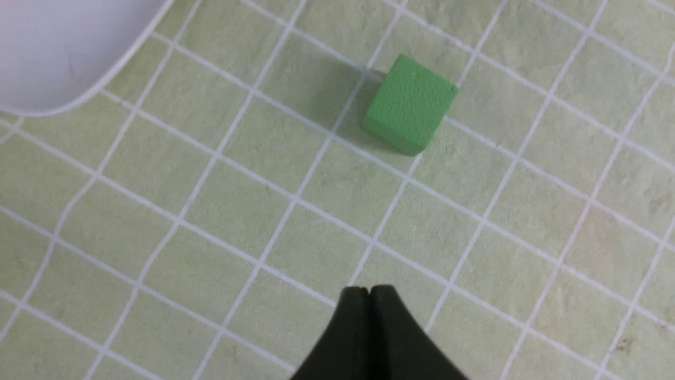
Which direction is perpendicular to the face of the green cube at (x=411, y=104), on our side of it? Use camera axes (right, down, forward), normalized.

(0.03, -0.05, -1.00)

